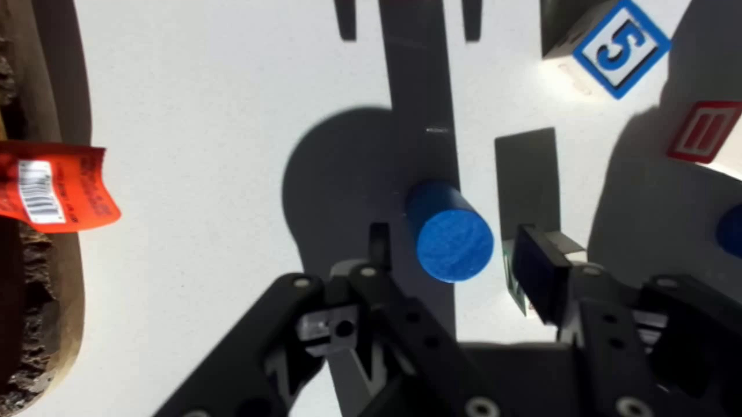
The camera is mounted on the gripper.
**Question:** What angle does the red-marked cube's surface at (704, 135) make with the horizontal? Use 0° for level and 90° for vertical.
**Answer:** 90°

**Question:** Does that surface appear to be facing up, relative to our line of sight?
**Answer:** yes

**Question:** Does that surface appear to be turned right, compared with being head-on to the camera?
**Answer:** no

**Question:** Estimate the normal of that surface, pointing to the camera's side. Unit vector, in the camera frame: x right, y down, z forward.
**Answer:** (-0.93, -0.36, -0.11)

